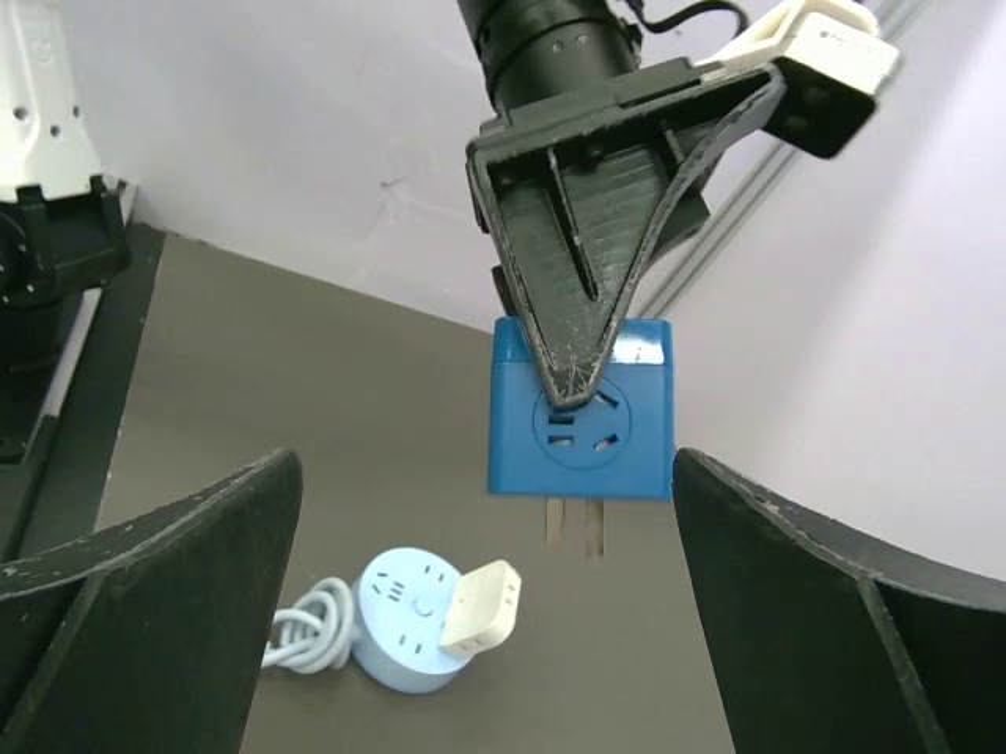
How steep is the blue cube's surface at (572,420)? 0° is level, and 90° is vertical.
52°

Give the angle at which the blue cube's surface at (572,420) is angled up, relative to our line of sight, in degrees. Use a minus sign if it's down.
6

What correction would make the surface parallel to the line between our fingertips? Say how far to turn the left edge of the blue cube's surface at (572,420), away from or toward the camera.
0°

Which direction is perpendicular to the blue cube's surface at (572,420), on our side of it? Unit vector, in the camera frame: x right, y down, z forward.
(0.01, -0.16, -0.99)

